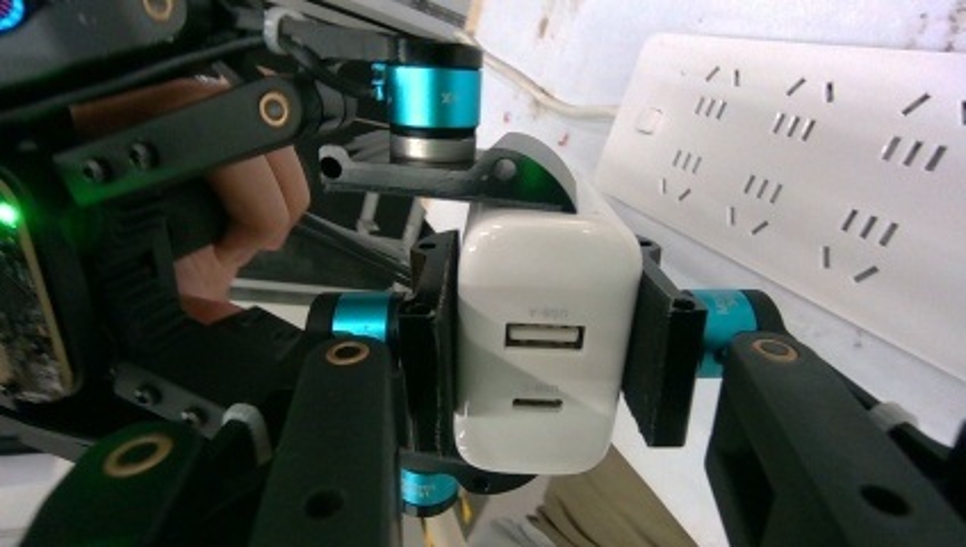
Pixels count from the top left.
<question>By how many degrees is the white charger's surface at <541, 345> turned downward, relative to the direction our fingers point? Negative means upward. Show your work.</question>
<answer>Normal (right, down, forward): (0.04, 0.30, -0.95)
Fingers: (-0.01, -0.30, 0.96)
Result: 0</answer>
